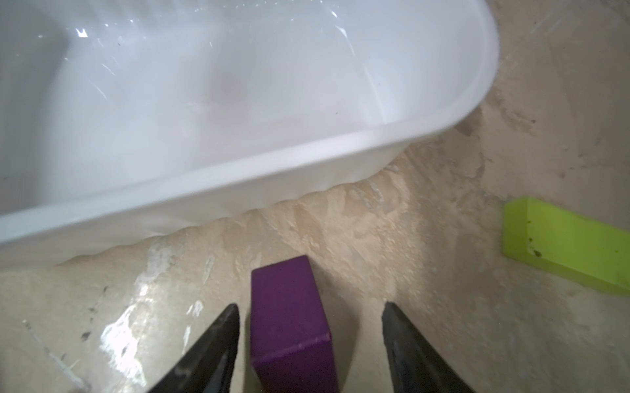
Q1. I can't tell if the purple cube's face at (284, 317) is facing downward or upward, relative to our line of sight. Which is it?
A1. Up.

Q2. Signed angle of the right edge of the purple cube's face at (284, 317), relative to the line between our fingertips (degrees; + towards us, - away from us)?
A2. 7

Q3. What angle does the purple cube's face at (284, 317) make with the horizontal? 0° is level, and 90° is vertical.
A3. 41°.

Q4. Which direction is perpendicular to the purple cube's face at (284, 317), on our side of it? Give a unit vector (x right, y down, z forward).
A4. x=-0.11, y=-0.84, z=-0.54

